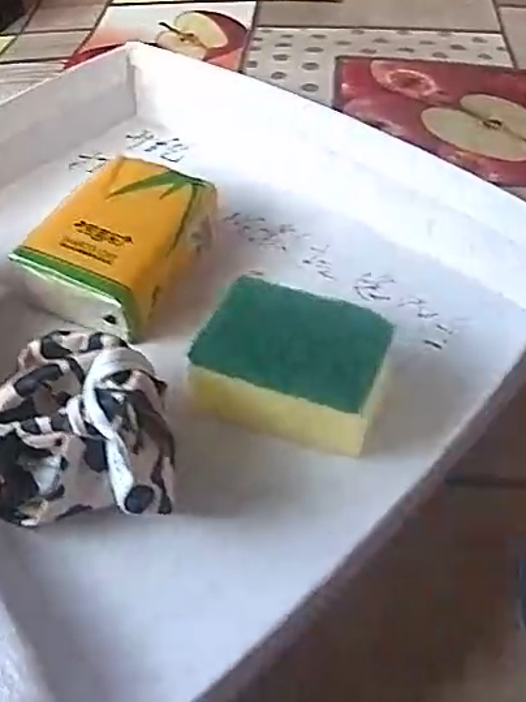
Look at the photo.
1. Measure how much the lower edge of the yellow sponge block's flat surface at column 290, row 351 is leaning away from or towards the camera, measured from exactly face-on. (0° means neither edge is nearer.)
37° towards the camera
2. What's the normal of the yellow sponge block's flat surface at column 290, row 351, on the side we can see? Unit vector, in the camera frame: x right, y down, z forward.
x=-0.05, y=-0.61, z=-0.79
